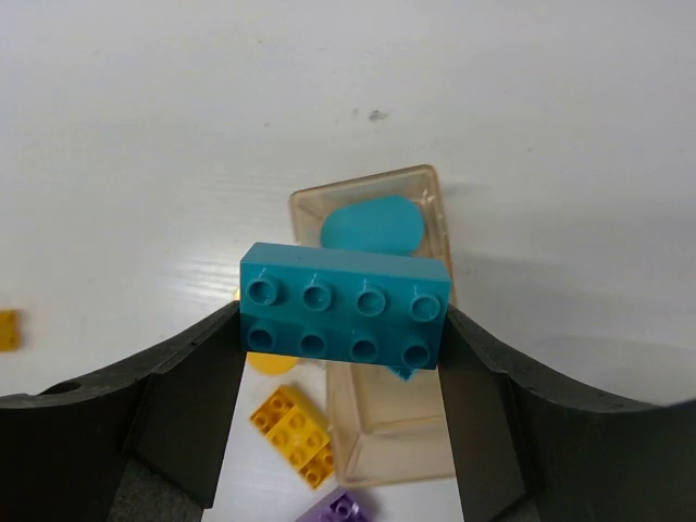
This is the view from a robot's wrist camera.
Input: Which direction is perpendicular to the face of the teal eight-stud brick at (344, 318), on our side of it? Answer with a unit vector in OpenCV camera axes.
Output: (-0.05, 0.33, -0.94)
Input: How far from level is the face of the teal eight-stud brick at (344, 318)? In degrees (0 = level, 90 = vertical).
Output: 22 degrees
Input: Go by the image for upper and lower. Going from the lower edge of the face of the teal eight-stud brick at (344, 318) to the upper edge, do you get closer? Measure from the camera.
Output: Yep
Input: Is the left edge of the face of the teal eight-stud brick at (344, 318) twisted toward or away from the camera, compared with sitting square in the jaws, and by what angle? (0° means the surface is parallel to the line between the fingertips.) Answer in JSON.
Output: {"direction": "away", "degrees": 1}
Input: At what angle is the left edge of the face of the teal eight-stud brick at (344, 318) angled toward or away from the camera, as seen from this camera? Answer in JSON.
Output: {"direction": "away", "degrees": 3}
